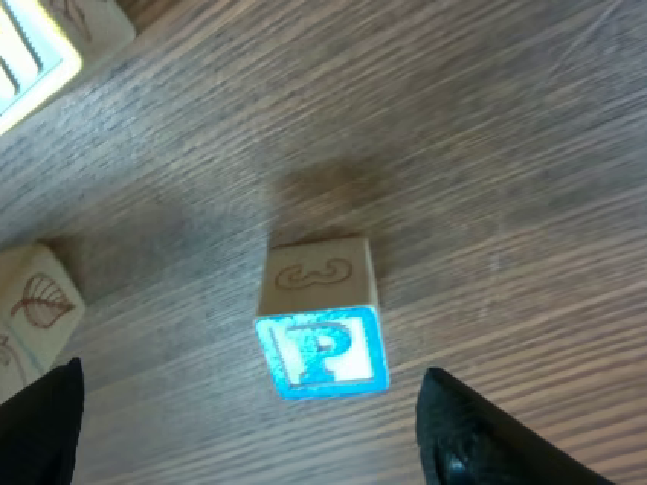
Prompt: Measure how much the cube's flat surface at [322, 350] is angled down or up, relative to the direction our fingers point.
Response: 6 deg down

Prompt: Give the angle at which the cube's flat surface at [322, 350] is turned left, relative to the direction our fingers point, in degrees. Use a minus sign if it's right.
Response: 8

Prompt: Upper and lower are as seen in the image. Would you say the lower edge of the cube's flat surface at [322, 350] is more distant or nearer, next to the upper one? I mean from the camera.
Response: more distant

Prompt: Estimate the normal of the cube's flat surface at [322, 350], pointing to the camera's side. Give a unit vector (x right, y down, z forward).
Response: [-0.03, 0.55, -0.83]

